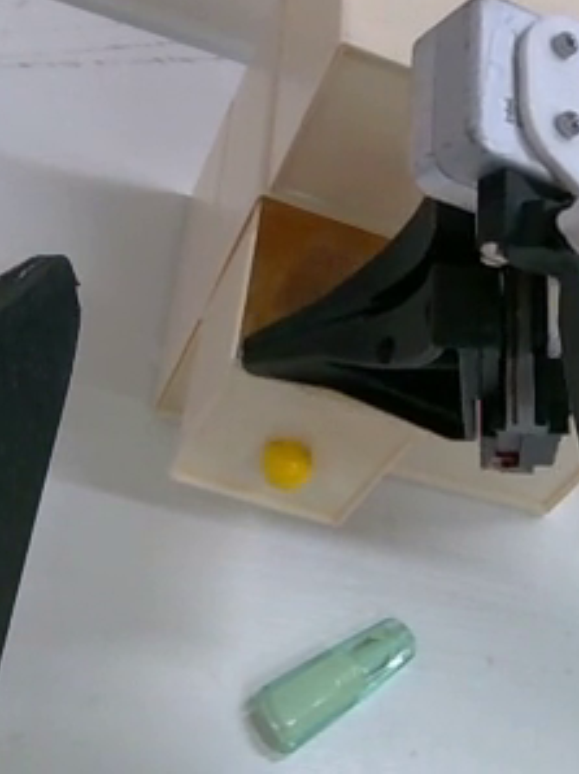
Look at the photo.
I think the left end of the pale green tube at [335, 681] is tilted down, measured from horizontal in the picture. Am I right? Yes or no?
yes

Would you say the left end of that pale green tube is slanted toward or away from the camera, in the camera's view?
toward

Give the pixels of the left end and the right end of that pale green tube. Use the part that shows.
[257, 734] and [410, 630]

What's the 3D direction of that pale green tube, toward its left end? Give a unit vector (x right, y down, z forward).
x=-0.74, y=0.28, z=-0.61

